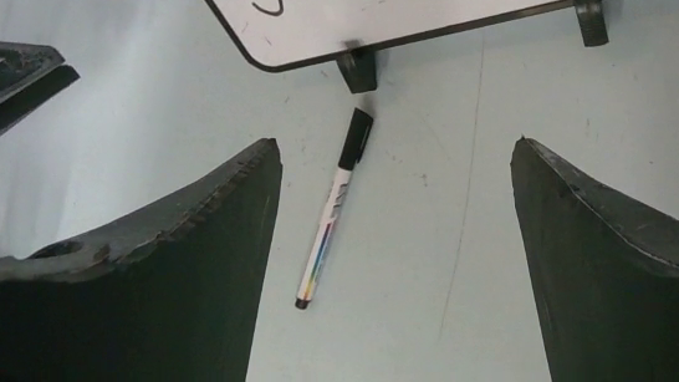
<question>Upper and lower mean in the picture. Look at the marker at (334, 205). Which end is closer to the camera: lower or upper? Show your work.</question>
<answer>Ends: upper (366, 111); lower (299, 308)
Axis, lower to upper (right, down, forward): [0.31, -0.92, -0.25]
Result: upper</answer>
